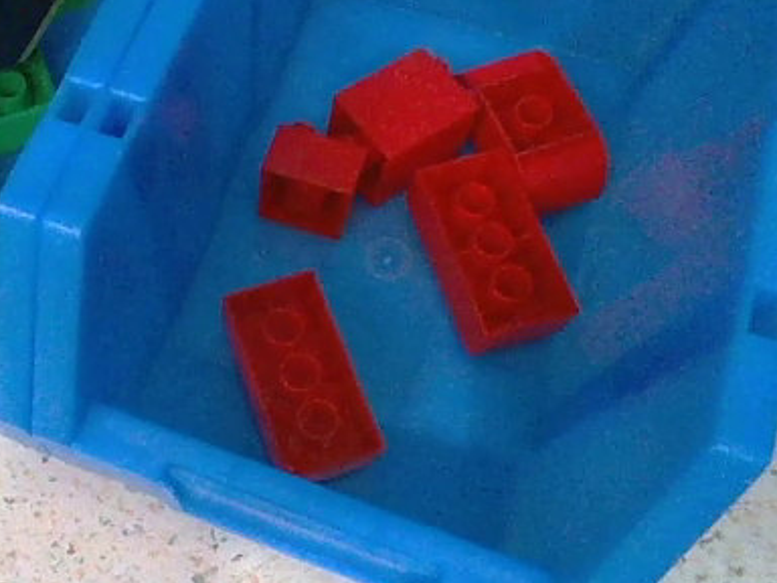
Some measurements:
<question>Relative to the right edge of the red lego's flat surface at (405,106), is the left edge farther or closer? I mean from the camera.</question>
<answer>closer</answer>
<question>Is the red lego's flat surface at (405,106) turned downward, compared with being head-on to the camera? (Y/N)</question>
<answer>N</answer>
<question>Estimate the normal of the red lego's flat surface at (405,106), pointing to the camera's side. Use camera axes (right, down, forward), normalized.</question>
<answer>(0.16, -0.39, -0.90)</answer>
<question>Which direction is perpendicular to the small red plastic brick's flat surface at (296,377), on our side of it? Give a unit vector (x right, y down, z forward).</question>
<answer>(0.15, -0.40, -0.90)</answer>
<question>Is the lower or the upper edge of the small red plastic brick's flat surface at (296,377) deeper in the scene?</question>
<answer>the upper edge</answer>
